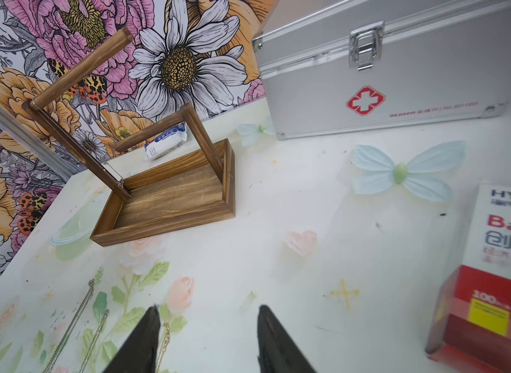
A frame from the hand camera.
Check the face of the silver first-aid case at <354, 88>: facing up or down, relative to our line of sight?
down

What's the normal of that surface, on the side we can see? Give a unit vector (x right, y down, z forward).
[-0.28, 0.79, -0.55]

